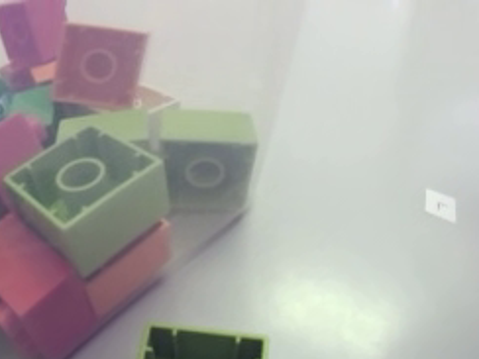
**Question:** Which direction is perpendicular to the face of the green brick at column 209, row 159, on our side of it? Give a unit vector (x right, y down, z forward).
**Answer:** x=0.70, y=0.56, z=-0.45

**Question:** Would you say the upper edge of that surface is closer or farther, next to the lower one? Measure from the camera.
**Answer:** Closer.

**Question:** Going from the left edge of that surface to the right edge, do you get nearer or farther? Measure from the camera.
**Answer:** Farther.

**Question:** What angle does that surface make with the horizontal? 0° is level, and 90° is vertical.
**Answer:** 85°.

